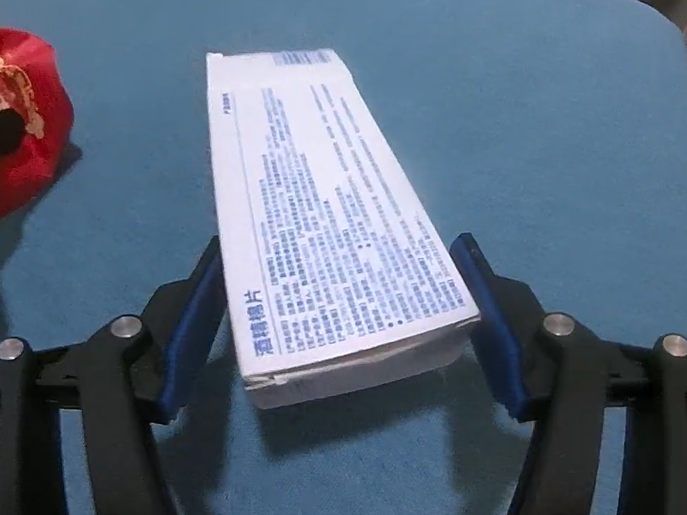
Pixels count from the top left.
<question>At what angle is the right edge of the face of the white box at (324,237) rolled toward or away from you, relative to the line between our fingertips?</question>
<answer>Away from me by 1°</answer>
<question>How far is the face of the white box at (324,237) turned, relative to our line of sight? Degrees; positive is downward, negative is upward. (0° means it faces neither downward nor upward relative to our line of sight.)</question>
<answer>-35</answer>
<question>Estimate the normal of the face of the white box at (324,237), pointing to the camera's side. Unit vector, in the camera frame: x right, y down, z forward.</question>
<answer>x=0.03, y=-0.54, z=-0.84</answer>
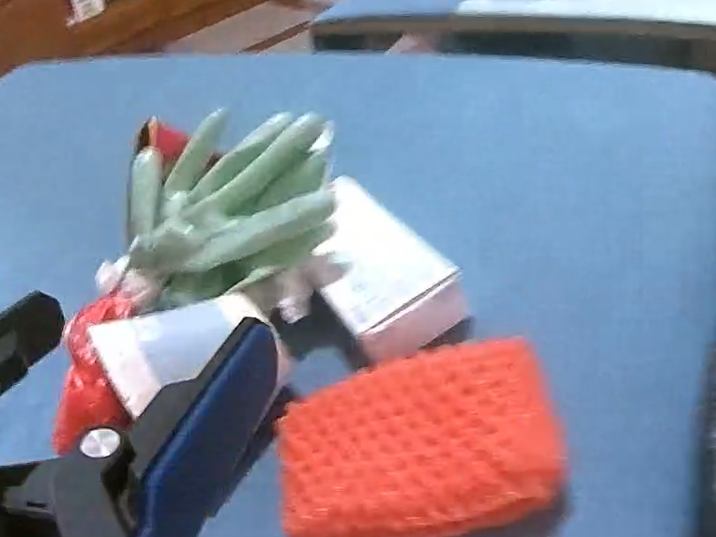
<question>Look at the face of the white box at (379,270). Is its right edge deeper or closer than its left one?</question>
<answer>Closer</answer>
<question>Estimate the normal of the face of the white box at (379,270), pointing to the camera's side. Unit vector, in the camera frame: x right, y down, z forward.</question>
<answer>x=-0.29, y=-0.70, z=-0.65</answer>
